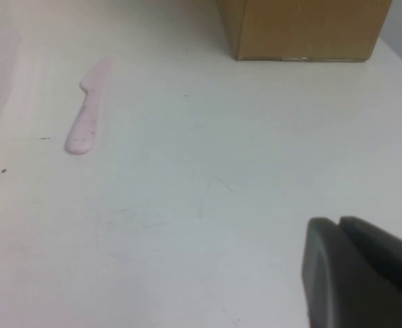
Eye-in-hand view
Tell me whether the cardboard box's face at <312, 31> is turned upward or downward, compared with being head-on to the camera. downward
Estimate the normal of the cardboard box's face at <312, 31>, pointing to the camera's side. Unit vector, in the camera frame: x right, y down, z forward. [0.06, 0.69, -0.72]
